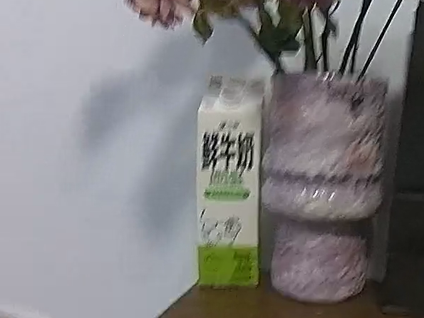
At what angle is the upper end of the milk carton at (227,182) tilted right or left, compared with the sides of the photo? 1° right
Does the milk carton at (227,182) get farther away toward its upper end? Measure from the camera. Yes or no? no
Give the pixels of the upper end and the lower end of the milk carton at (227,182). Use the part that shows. (232,78) and (228,286)
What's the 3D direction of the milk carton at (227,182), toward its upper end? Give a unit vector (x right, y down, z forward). (0.01, -0.99, -0.10)
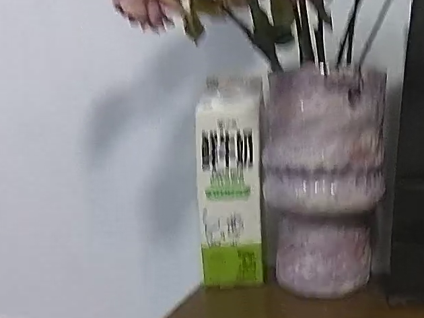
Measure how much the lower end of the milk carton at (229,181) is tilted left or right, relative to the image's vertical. 2° right
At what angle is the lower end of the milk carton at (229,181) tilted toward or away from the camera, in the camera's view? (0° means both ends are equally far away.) 8° away from the camera
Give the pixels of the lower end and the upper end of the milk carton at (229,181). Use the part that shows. (235,285) and (228,77)
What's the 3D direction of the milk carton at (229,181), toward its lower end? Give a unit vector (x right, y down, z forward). (0.05, 1.00, 0.09)
